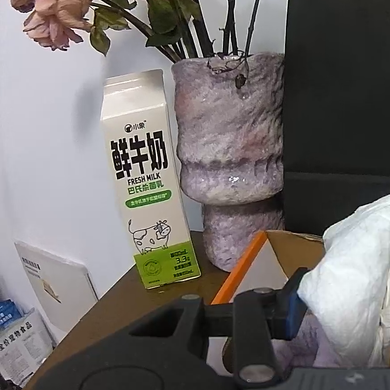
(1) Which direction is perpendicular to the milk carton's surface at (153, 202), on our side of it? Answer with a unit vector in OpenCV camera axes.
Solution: x=0.10, y=0.31, z=-0.94
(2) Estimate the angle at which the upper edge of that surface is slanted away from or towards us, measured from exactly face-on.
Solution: 19 degrees towards
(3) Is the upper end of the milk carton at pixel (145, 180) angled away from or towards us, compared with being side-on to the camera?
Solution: towards
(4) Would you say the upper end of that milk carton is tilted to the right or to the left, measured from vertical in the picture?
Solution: left
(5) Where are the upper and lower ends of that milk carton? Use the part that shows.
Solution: (129, 74) and (175, 283)
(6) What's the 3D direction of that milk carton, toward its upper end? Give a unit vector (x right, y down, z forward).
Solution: x=-0.21, y=-0.93, z=-0.30
